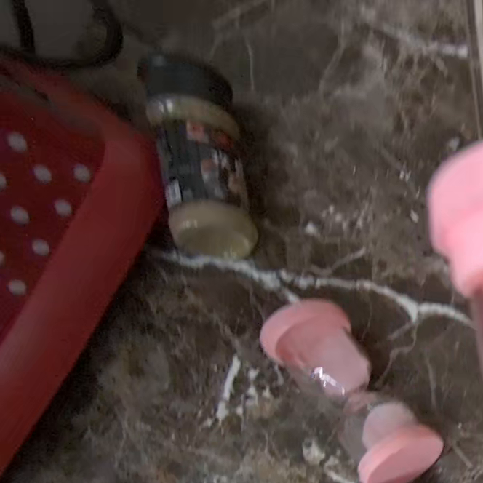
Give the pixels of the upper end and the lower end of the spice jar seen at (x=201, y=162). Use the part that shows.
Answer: (x=181, y=56) and (x=218, y=257)
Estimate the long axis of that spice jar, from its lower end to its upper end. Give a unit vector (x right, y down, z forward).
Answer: (-0.05, -0.88, 0.47)
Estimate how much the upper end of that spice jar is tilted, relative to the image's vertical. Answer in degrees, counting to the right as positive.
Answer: -10
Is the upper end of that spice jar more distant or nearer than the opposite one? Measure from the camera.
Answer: more distant
